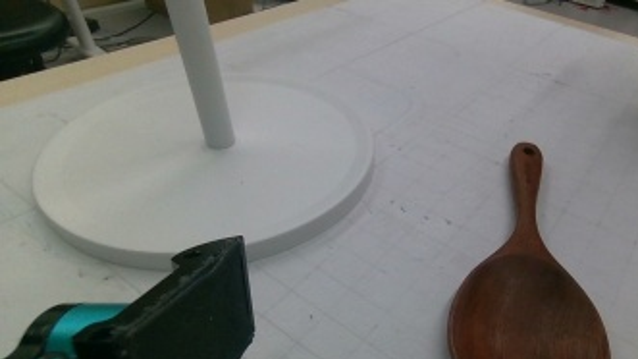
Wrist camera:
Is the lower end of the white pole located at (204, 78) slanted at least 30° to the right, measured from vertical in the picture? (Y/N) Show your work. Ends: lower (221, 148); upper (185, 0)
Result: N
